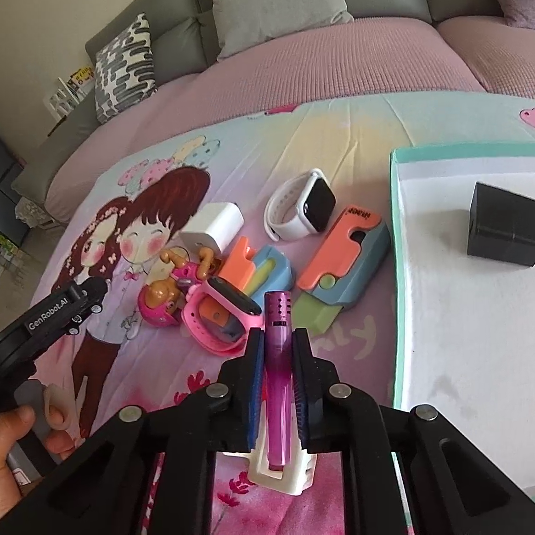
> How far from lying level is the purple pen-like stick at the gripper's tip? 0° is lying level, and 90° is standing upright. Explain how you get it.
Ends: lower (279, 472); upper (278, 291)
Axis, upper to lower (right, down, forward): [0.00, 0.98, -0.20]
Up: [-0.41, -0.48, -0.77]
Result: 19°
